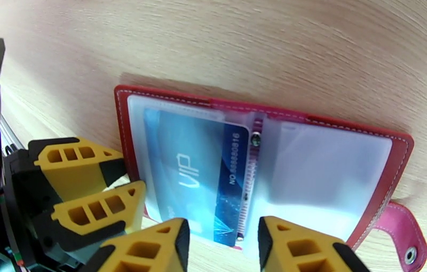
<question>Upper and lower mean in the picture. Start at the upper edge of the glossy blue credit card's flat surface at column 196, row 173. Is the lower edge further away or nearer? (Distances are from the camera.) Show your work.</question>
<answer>Normal (right, down, forward): [-0.36, 0.40, -0.85]
Result: further away</answer>
